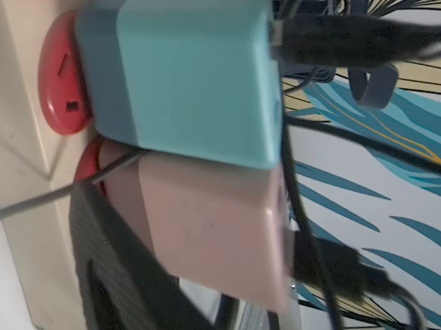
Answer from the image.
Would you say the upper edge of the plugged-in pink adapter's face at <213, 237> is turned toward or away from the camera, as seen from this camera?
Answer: toward
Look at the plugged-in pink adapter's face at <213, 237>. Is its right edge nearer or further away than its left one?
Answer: nearer
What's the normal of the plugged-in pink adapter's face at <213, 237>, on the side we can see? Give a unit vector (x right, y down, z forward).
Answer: (-0.17, 0.63, -0.76)
